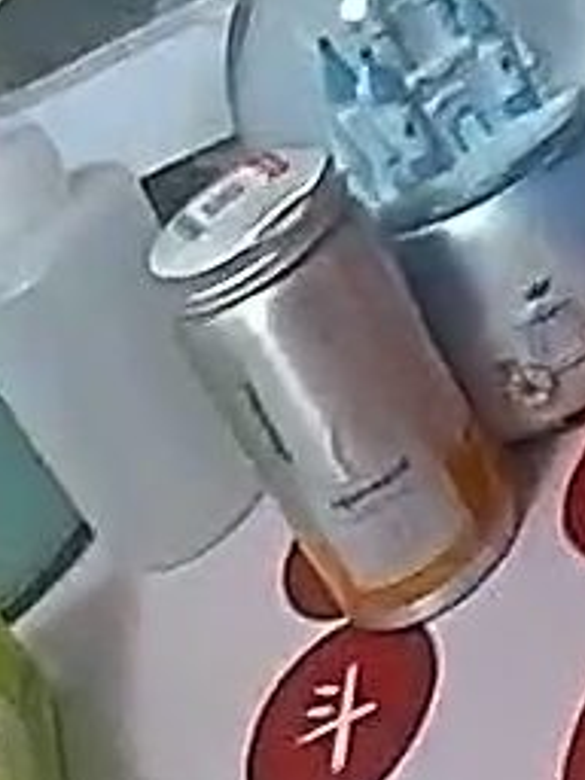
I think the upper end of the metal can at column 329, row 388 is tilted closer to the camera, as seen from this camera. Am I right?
Yes
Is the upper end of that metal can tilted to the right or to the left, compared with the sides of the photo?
Left
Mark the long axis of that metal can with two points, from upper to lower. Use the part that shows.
column 224, row 167 and column 445, row 606
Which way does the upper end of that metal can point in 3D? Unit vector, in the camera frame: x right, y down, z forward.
[-0.47, -0.80, -0.38]
